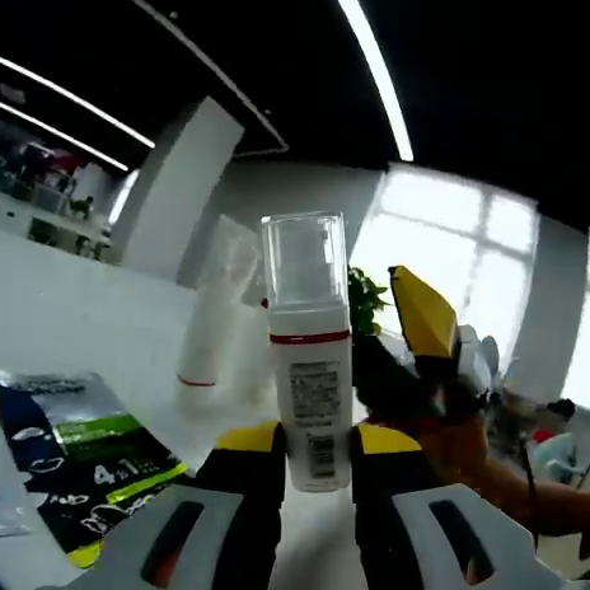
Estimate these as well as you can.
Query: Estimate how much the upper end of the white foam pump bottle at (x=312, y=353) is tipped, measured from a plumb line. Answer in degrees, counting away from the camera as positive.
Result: -10
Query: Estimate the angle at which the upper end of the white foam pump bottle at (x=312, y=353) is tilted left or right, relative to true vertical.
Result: Left by 25 degrees
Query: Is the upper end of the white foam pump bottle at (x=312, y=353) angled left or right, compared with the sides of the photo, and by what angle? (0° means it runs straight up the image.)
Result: Left by 3 degrees
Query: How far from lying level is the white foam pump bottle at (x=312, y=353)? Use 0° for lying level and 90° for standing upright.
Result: 63 degrees
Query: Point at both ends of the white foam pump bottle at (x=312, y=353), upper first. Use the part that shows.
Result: (x=306, y=213) and (x=319, y=492)
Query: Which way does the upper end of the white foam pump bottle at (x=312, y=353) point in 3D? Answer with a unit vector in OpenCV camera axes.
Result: [-0.05, -1.00, -0.03]
